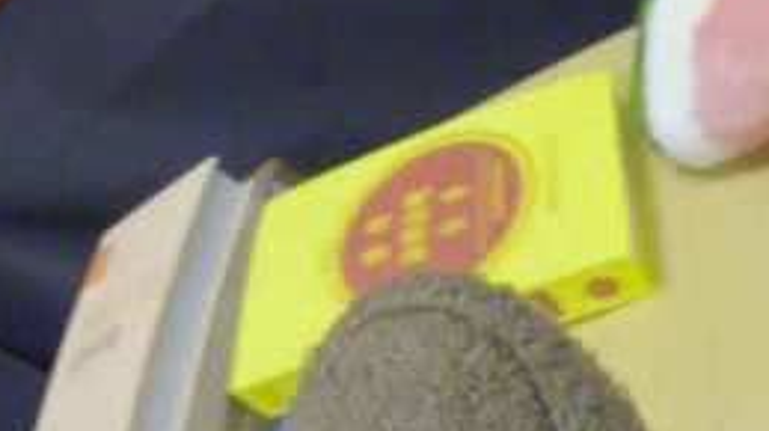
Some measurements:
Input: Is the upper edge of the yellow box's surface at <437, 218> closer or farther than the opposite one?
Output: Farther
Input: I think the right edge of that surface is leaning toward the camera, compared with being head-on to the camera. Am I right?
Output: Yes
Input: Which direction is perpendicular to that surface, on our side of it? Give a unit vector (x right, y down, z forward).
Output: (-0.56, -0.59, -0.59)
